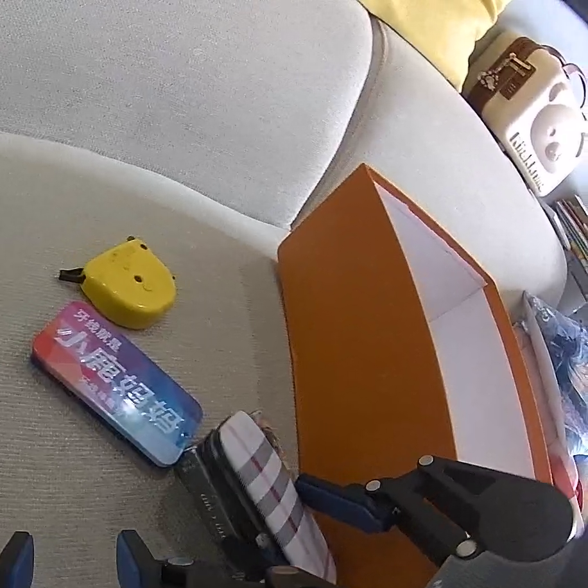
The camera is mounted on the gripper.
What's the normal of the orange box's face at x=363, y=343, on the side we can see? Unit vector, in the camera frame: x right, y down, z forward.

(-0.75, -0.35, -0.56)

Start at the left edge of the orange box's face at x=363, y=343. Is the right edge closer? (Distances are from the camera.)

Yes

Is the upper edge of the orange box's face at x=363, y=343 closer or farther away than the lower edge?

Farther away

